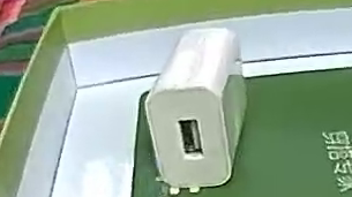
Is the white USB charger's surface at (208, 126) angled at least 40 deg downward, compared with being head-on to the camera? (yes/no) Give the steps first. Normal (right, down, forward): x=-0.16, y=0.47, z=-0.87
Result: no
